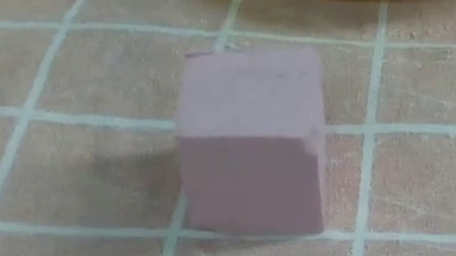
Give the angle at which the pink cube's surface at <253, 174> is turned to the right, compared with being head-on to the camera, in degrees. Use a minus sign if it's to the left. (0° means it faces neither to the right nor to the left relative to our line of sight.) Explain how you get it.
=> Normal (right, down, forward): (-0.15, 0.69, -0.71)
Result: -11
